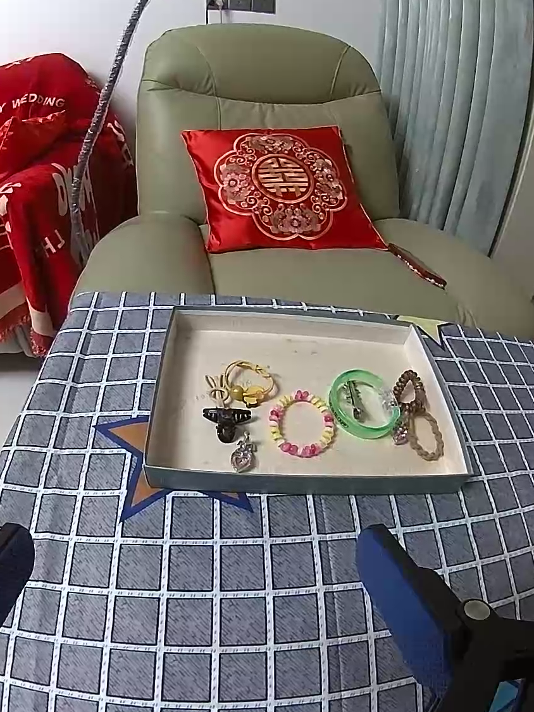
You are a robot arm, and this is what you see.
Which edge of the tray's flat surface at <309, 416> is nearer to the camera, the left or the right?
the left edge

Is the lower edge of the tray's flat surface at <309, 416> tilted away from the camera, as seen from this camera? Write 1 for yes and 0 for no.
0

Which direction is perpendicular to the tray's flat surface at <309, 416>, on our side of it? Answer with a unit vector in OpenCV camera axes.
[0.11, -0.74, -0.67]

